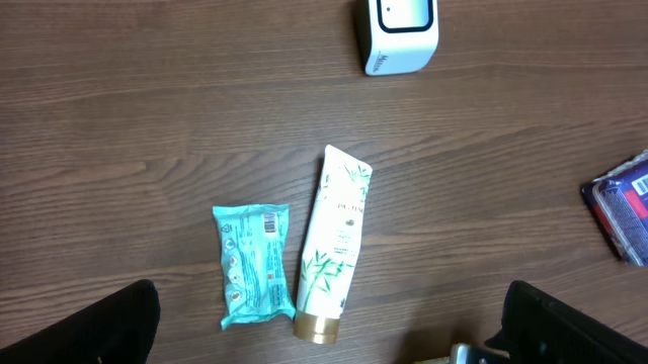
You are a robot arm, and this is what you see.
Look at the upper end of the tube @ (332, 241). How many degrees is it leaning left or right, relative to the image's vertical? Right by 10 degrees.
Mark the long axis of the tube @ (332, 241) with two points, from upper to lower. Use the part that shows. (348, 149) and (315, 342)
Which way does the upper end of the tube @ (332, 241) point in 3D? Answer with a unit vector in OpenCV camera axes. [0.17, -0.95, 0.25]
